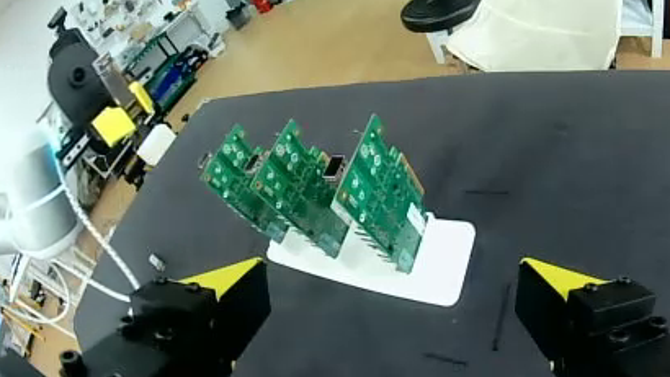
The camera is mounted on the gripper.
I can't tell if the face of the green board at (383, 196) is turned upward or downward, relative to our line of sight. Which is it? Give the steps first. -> Normal (right, down, forward): [0.76, 0.08, -0.64]
Result: Down
